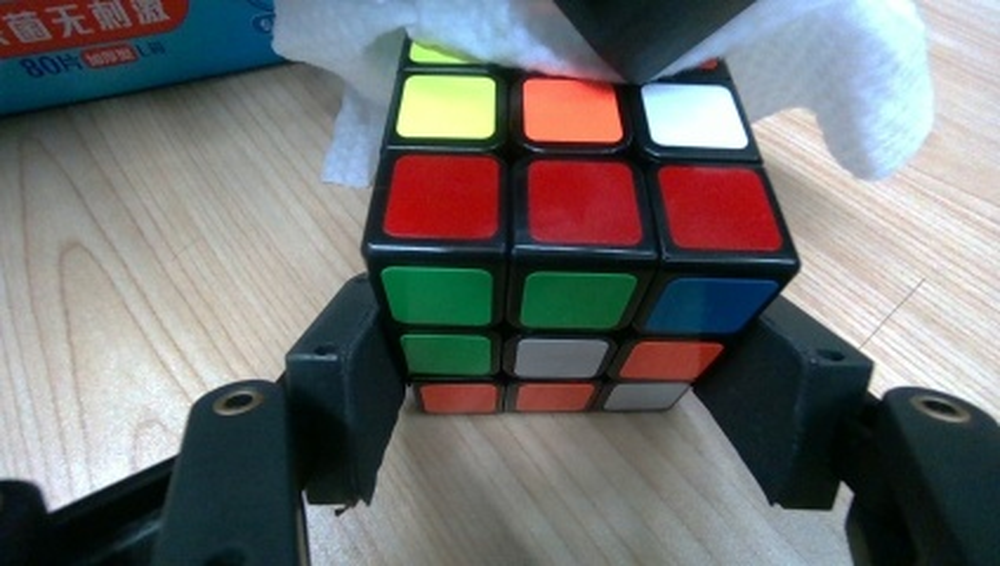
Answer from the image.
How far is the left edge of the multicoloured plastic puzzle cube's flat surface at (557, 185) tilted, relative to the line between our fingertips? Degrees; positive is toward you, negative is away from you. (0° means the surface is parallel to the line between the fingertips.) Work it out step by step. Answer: Normal (right, down, forward): x=0.04, y=-0.51, z=-0.86
Line between the fingertips: x=1.00, y=0.01, z=0.01
Result: 1
